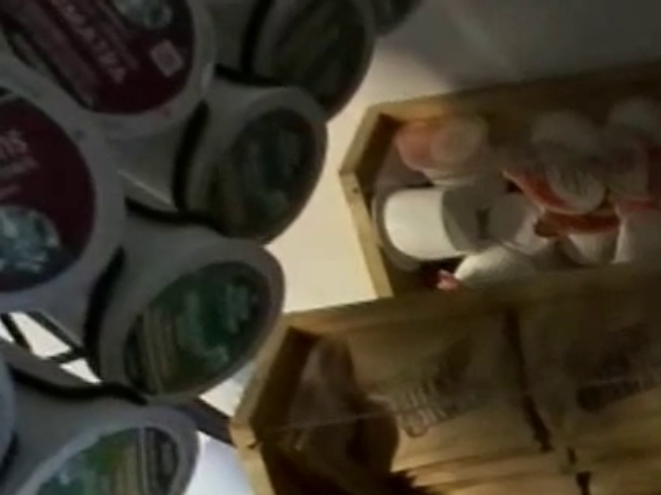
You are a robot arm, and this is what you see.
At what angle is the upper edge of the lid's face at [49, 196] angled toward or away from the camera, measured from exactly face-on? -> 1 degree toward the camera.
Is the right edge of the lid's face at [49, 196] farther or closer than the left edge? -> Farther.
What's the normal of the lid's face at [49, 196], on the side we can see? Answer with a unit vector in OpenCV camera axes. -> (0.73, 0.03, -0.68)
